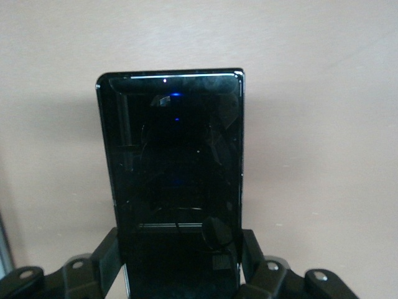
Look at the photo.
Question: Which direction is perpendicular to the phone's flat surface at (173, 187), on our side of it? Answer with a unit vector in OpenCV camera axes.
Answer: (0.03, 0.28, -0.96)

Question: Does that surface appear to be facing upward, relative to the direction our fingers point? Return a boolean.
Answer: False

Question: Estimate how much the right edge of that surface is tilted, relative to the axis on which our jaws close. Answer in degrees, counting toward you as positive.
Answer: -2

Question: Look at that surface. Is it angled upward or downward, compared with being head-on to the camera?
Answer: Downward

